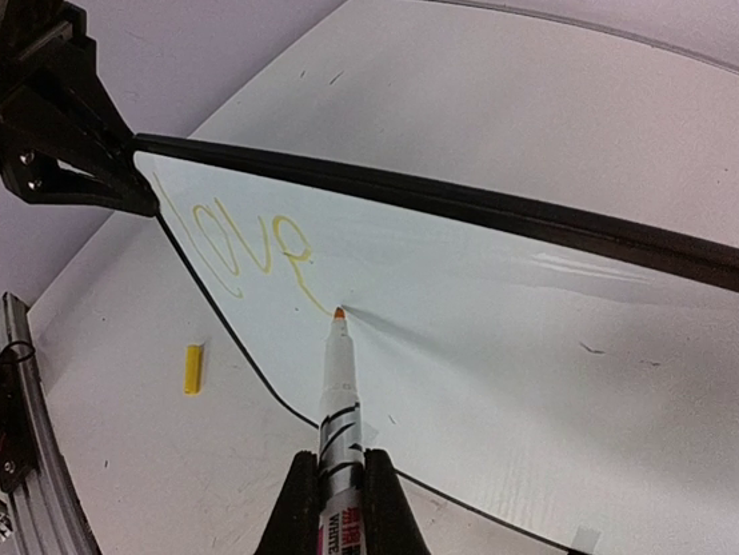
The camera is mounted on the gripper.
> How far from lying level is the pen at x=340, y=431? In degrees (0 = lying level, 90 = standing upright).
27°
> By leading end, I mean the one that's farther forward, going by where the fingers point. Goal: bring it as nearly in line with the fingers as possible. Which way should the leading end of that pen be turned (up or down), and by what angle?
turn it up by 4°
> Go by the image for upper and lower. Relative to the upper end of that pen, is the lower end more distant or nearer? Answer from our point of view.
nearer
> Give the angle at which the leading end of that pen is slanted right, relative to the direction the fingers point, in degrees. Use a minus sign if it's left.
-1
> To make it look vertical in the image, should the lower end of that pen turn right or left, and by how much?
turn it left by 1°
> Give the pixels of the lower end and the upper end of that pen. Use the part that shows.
x=342, y=554 and x=339, y=308
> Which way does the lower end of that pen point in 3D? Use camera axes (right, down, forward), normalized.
[0.06, 0.46, -0.88]
